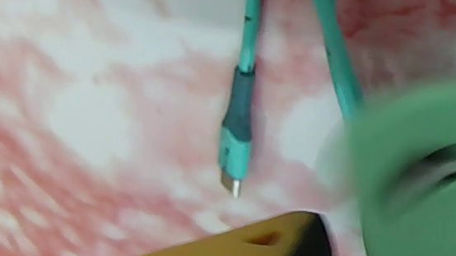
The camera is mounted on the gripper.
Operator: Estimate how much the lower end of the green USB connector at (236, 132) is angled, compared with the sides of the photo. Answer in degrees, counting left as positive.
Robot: 5
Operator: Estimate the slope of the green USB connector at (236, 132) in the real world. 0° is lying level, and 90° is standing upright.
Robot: 3 degrees
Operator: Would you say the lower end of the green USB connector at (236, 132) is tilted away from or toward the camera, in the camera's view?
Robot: away from the camera
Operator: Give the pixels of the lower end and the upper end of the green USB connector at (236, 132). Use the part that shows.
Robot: (231, 196) and (243, 68)
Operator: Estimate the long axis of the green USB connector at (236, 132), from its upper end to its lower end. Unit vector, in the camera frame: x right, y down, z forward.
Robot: [-0.10, 0.83, 0.54]
